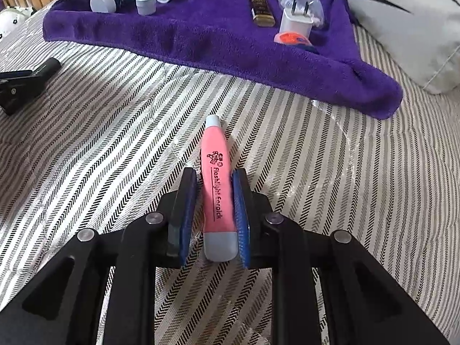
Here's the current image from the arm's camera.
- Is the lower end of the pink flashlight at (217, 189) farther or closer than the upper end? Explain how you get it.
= Ends: lower (221, 262); upper (213, 115)
Axis, upper to lower (right, down, forward): [0.07, 0.93, -0.37]
Result: Closer
